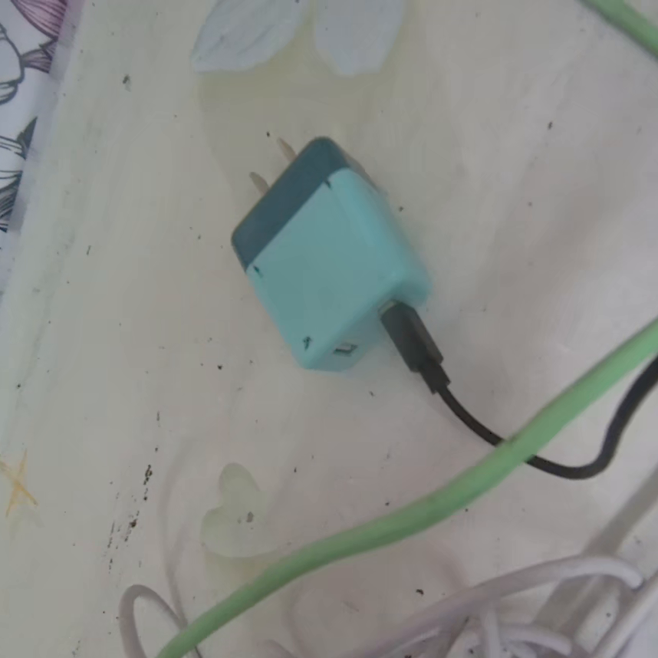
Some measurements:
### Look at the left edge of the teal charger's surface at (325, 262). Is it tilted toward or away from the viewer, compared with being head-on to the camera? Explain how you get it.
Normal (right, down, forward): [-0.50, -0.09, -0.86]
Result: away from the viewer

